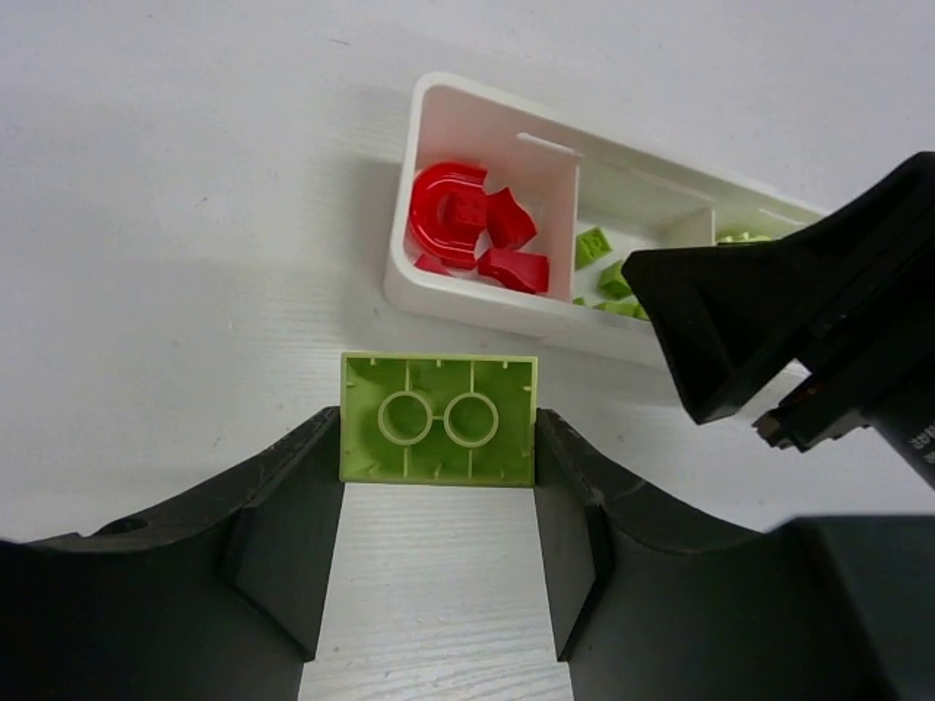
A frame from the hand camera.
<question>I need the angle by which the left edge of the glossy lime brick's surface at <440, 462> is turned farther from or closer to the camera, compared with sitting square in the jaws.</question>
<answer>closer by 2 degrees</answer>
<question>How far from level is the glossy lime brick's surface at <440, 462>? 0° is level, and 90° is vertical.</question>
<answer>22 degrees</answer>
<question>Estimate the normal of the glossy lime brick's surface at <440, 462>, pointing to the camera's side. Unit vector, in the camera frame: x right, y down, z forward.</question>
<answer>x=0.03, y=-0.02, z=-1.00</answer>
